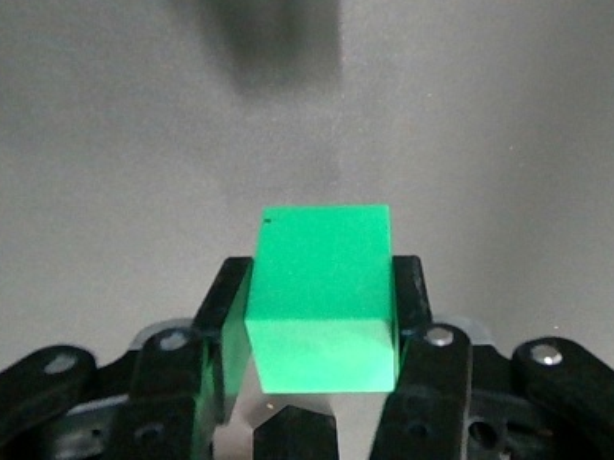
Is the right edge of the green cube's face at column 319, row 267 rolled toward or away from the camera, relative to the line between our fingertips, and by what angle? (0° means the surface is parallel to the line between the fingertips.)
away from the camera by 1 deg
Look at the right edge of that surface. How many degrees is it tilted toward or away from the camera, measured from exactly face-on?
toward the camera by 3 deg
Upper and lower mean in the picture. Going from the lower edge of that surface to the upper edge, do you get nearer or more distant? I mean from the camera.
more distant
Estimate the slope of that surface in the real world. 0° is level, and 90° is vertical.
89 deg
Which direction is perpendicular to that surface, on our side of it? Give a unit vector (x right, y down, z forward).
(-0.06, -0.66, -0.75)
